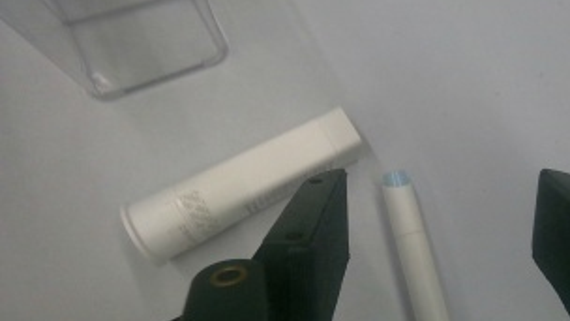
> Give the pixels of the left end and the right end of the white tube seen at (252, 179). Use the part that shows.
(132, 240) and (354, 127)
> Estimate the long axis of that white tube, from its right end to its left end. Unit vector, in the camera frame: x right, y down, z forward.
x=-0.88, y=0.46, z=-0.12
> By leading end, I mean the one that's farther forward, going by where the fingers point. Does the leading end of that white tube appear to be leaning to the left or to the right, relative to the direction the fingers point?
To the right
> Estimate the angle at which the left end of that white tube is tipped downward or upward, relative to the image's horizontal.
Downward by 27 degrees
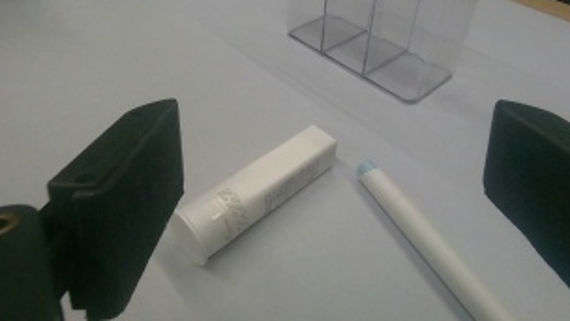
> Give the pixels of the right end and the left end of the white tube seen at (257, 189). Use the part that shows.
(332, 136) and (177, 247)
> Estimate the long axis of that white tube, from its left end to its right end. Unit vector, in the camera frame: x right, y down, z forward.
x=0.69, y=-0.47, z=0.55
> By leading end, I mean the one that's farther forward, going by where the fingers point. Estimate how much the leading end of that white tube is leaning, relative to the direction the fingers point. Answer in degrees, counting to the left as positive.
-44
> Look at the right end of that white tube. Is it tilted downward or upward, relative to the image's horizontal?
Upward
